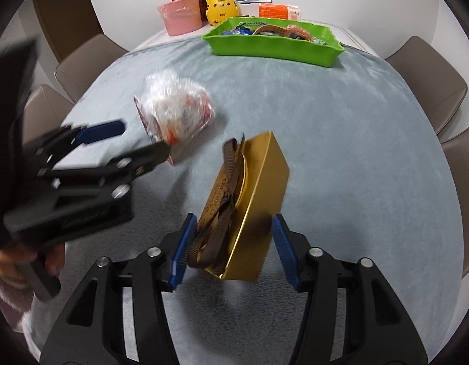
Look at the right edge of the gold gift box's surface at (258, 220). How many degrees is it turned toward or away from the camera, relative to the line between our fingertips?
54 degrees away

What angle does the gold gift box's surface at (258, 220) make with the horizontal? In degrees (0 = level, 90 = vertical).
66 degrees

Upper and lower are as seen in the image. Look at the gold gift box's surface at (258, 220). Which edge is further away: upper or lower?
lower

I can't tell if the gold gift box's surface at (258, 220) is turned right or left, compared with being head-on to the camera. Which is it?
right

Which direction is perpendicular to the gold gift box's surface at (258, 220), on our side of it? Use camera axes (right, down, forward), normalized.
[0.81, 0.08, -0.58]

